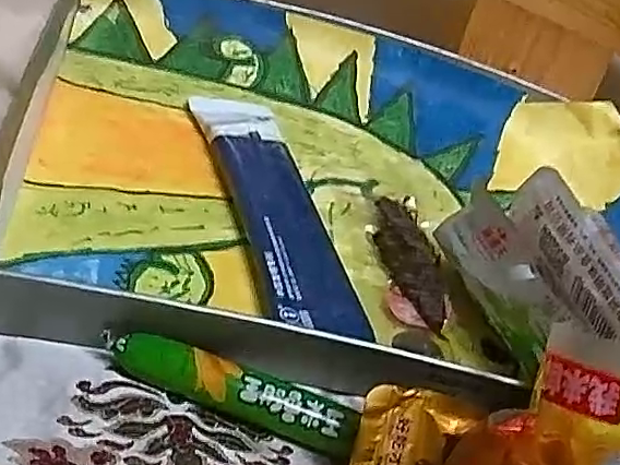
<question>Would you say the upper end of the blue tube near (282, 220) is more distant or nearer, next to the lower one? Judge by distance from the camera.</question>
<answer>more distant</answer>
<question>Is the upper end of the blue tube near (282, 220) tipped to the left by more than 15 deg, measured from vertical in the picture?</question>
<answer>yes</answer>
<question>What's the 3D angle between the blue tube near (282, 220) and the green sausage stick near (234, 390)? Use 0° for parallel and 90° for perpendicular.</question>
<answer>59 deg</answer>
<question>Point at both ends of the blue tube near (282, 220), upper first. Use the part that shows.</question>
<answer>(217, 86) and (341, 358)</answer>
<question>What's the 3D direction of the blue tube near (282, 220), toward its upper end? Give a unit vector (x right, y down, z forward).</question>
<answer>x=-0.31, y=-0.70, z=0.65</answer>
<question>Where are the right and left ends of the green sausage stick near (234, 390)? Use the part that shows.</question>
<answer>(355, 439) and (111, 344)</answer>
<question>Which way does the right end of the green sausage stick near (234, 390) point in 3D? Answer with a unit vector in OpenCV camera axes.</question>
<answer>x=0.94, y=0.35, z=0.02</answer>
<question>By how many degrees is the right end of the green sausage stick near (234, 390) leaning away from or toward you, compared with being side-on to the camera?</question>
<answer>0 deg</answer>
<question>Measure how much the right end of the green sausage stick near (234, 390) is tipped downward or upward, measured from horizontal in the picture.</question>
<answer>21 deg down</answer>
